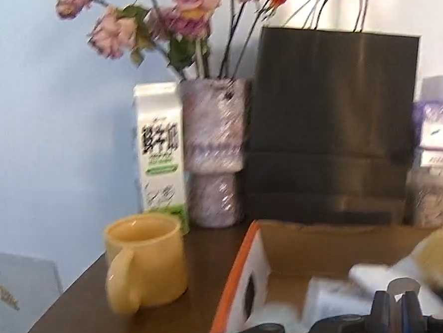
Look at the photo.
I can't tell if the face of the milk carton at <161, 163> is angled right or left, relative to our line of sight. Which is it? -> Right
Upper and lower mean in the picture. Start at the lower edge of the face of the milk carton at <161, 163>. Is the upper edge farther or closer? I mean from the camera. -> Closer
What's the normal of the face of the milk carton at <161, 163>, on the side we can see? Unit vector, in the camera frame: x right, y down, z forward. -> x=0.39, y=0.15, z=-0.91
